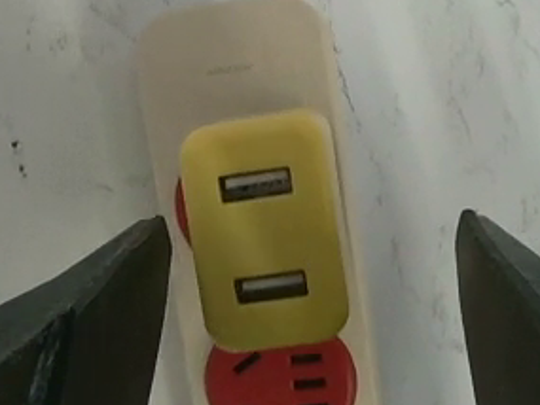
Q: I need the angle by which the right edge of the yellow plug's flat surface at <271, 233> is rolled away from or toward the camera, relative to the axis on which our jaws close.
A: away from the camera by 3°
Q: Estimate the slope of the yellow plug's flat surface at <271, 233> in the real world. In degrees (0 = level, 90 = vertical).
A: 45°
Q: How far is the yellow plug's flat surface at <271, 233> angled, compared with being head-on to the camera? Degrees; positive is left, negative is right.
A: 1
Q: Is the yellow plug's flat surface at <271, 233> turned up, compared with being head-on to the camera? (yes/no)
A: no
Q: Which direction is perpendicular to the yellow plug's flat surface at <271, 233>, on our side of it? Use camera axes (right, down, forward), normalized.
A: x=-0.02, y=0.15, z=-0.99
